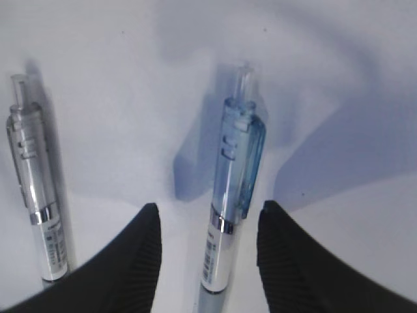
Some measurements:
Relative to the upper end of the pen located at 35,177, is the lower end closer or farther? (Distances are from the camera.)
Farther.
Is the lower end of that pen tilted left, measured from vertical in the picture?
No.
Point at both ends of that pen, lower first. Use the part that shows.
56,279 and 14,74
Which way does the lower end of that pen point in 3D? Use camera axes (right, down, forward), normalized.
(-0.03, 0.90, 0.44)
